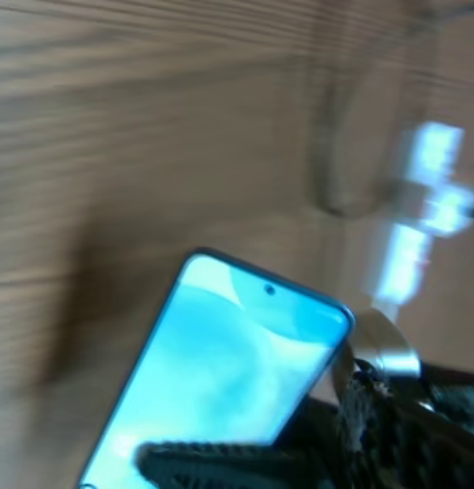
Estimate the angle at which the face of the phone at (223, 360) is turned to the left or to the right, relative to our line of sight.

right by 3°

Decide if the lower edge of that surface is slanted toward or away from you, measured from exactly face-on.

away

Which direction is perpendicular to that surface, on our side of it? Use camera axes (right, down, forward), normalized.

x=0.09, y=0.35, z=-0.93

